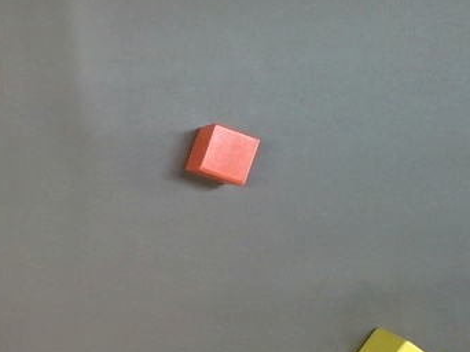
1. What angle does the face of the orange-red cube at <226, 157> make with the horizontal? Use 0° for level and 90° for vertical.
1°
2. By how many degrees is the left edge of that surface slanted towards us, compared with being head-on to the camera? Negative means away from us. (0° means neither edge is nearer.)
22
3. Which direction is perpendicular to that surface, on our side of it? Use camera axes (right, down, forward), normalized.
[0.39, 0.04, -0.92]
